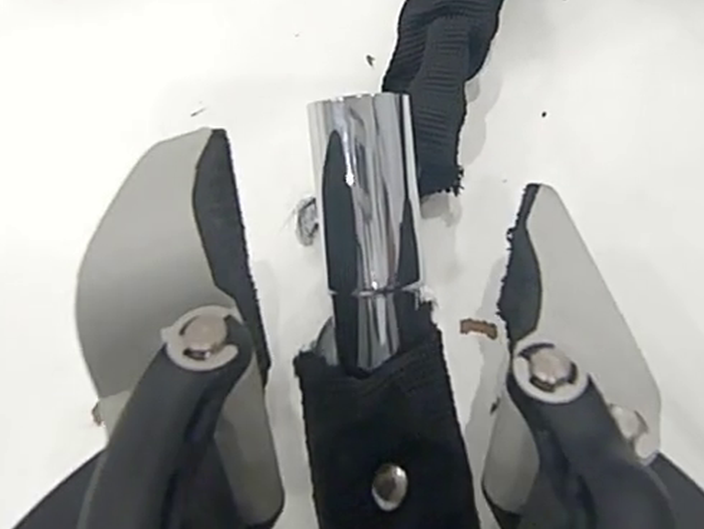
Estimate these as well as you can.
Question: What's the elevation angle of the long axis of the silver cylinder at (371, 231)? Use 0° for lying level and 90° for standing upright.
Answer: 18°

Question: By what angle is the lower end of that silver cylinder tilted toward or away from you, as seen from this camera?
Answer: 6° toward me

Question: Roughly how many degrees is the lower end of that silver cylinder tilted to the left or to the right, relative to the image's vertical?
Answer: 6° to the right

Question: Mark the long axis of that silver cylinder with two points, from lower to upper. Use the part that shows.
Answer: (385, 368) and (357, 95)

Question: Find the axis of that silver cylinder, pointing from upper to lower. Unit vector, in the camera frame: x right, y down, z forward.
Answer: [0.10, 0.99, -0.06]

